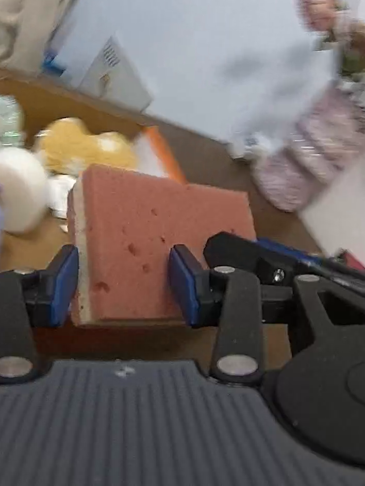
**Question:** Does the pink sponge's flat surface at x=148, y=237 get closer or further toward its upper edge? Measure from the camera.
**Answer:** further

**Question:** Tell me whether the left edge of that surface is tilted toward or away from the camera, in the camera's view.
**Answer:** toward the camera

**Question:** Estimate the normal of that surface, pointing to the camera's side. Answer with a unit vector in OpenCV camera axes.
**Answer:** [0.64, -0.31, -0.71]

